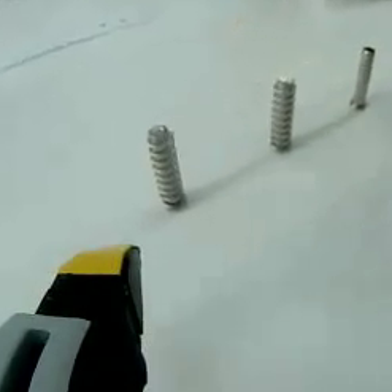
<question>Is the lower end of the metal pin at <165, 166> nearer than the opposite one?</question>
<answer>No</answer>
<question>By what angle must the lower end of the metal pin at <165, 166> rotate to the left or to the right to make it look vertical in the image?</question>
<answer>Turn it 13° to the left</answer>
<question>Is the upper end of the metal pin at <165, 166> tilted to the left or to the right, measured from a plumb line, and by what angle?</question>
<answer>1° to the right</answer>
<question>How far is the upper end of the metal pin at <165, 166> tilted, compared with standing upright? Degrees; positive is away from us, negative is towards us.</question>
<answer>0</answer>
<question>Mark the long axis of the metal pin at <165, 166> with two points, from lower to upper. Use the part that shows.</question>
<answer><175, 206> and <157, 125></answer>
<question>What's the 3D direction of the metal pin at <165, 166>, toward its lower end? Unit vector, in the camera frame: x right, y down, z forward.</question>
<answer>[0.11, 0.66, 0.74]</answer>
